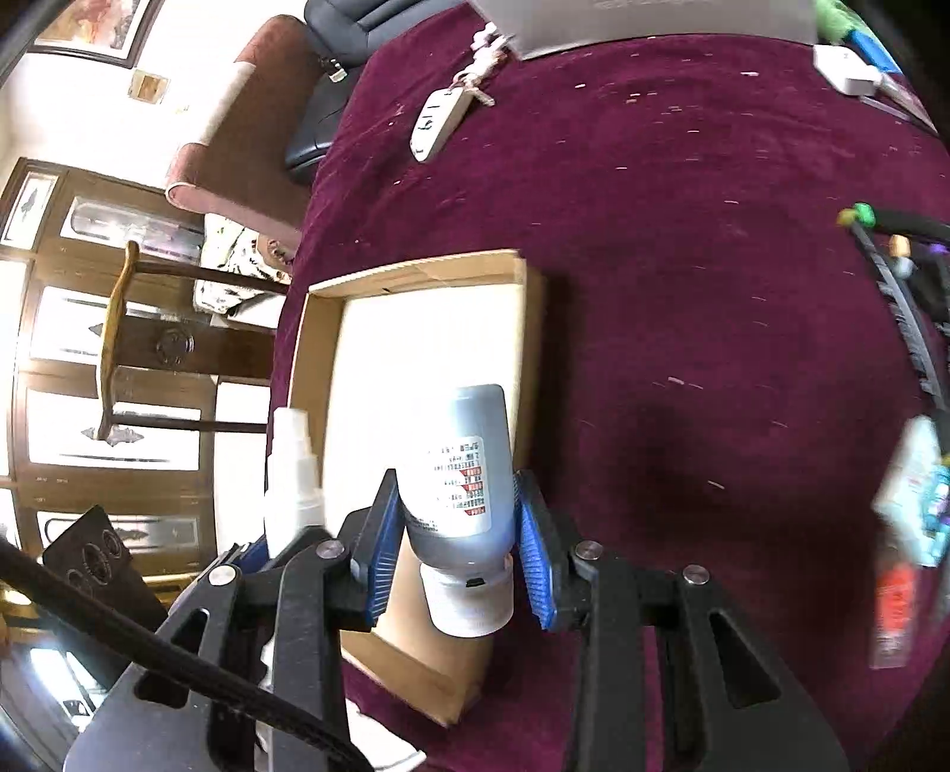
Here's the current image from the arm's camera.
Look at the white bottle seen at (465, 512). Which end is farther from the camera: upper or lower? lower
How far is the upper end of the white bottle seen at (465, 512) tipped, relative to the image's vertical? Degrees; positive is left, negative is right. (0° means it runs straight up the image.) 5
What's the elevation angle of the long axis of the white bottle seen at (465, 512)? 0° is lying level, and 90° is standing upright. 15°
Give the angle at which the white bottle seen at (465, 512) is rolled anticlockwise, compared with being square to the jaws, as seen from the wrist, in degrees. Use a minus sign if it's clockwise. 4
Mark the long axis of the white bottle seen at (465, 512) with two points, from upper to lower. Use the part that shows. (455, 386) and (475, 636)
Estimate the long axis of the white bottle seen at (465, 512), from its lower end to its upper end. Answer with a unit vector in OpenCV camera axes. [-0.07, -0.98, -0.16]
